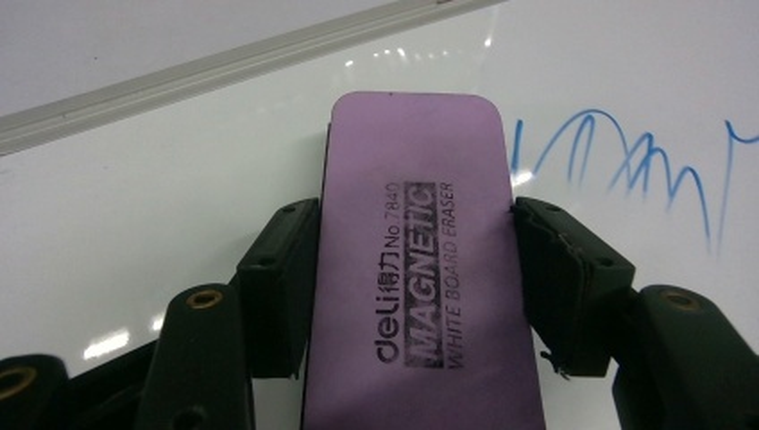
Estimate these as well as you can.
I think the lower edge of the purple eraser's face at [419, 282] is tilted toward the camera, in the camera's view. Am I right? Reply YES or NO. YES
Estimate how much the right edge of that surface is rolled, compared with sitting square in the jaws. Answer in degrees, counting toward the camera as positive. -2
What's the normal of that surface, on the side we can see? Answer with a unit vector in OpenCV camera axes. (0.03, -0.44, -0.90)
